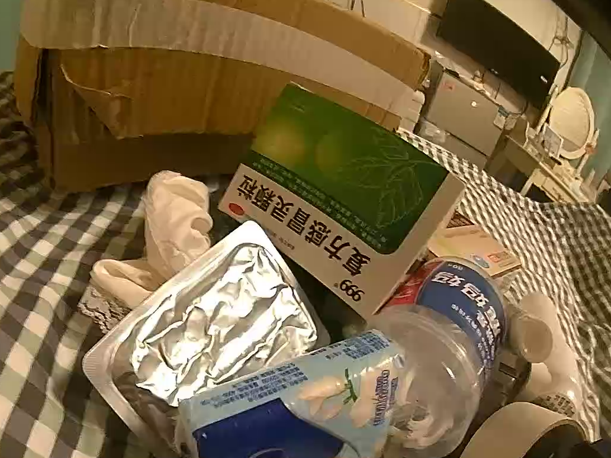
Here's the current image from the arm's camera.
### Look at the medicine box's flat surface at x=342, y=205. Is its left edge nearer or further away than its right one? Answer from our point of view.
further away

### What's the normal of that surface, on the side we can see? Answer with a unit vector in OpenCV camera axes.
(-0.33, 0.01, -0.94)

